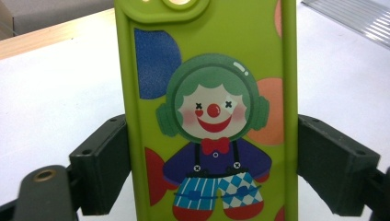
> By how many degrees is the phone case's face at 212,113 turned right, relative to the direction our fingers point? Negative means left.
1
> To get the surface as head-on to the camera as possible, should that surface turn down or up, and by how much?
Turn it 9° up.
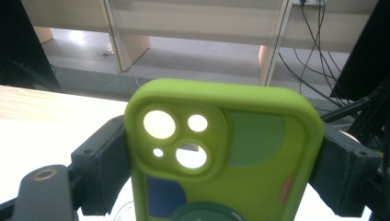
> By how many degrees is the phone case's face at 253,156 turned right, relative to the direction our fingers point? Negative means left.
-6
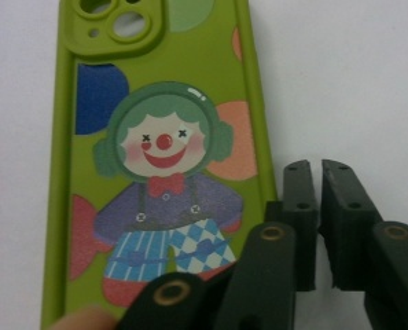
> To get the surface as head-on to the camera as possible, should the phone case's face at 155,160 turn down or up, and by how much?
Turn it 17° down.
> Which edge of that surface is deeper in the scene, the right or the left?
The left edge.
